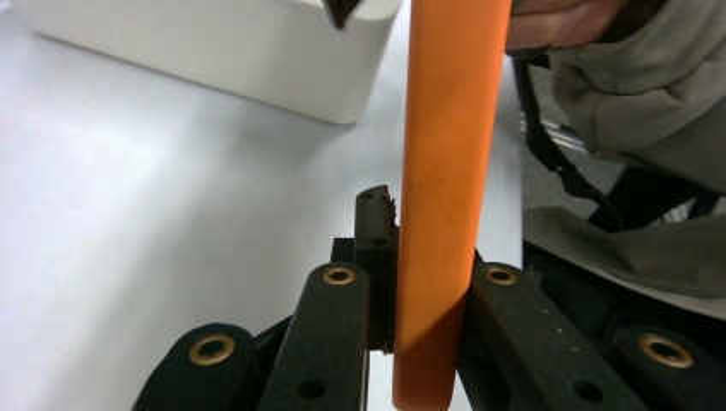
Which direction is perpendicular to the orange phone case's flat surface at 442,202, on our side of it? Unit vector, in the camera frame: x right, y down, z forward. [-0.09, 0.36, -0.93]
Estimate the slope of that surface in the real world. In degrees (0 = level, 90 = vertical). 55 deg
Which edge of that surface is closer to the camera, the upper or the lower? the upper edge
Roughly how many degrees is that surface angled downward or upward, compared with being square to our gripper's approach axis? 4 deg downward
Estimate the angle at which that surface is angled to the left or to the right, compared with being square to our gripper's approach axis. 5 deg to the left
